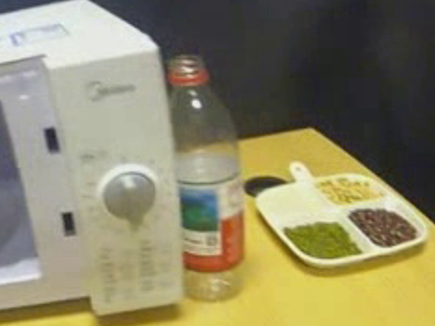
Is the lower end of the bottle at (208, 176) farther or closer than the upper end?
Farther

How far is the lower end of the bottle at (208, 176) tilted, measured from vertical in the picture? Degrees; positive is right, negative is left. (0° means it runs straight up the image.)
7

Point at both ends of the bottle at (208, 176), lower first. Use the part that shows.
(215, 299) and (186, 54)

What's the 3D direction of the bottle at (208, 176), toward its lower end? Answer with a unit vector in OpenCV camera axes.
x=0.09, y=0.96, z=0.26

